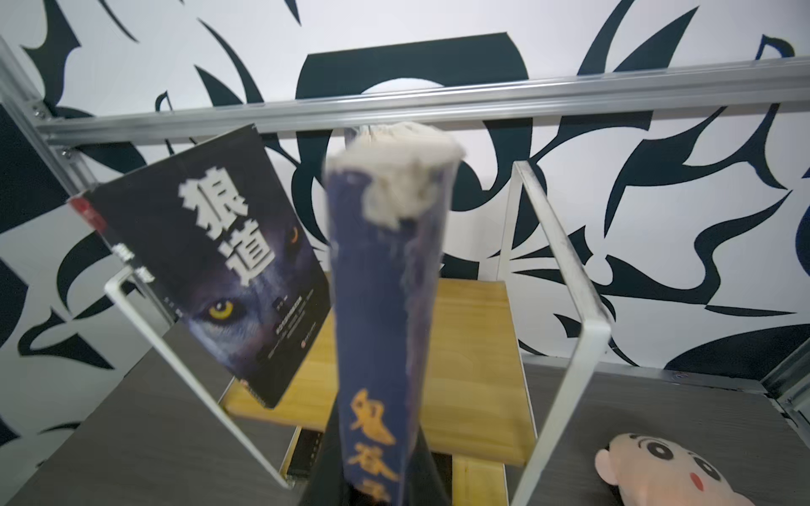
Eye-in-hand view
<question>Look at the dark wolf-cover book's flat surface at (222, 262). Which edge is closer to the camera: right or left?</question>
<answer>The left edge</answer>
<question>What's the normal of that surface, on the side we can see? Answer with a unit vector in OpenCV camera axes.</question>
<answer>(0.92, -0.10, -0.37)</answer>
